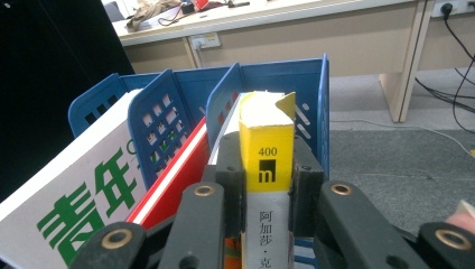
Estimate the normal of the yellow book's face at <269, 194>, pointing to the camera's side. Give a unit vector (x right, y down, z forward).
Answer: [0.04, 0.24, -0.97]
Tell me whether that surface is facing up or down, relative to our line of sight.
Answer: Down.
